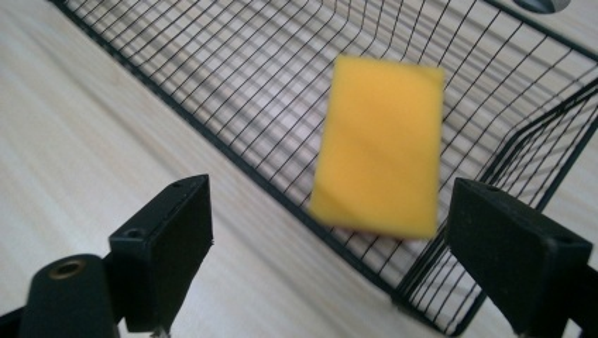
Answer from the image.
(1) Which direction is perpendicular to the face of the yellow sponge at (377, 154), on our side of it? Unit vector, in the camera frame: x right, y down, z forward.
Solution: (-0.05, -0.28, -0.96)
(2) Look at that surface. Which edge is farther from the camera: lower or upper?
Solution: The upper edge.
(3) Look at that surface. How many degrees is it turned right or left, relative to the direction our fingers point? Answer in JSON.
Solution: {"direction": "left", "degrees": 4}
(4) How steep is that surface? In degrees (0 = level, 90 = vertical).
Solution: 1°.
